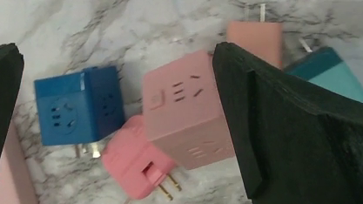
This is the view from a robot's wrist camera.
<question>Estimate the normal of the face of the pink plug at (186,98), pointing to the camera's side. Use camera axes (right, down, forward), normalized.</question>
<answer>(-0.37, -0.45, -0.82)</answer>
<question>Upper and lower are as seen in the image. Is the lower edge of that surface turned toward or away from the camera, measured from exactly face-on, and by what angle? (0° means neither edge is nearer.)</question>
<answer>toward by 29 degrees</answer>
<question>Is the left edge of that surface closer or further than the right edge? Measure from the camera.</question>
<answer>further</answer>
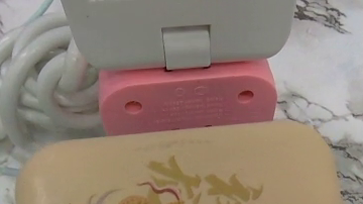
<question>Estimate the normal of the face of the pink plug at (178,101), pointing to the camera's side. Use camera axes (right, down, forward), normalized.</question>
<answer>(-0.02, 0.67, -0.74)</answer>
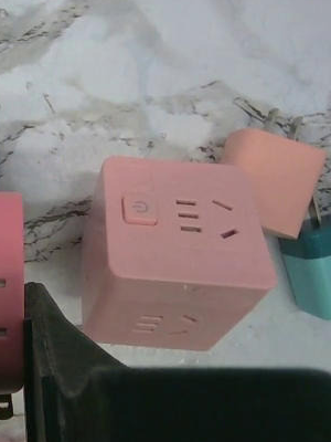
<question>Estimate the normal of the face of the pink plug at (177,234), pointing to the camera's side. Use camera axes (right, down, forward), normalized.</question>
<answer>(0.28, -0.59, -0.76)</answer>
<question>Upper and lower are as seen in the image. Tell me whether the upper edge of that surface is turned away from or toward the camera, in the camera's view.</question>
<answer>away</answer>
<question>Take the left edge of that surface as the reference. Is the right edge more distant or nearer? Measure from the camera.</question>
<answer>more distant</answer>
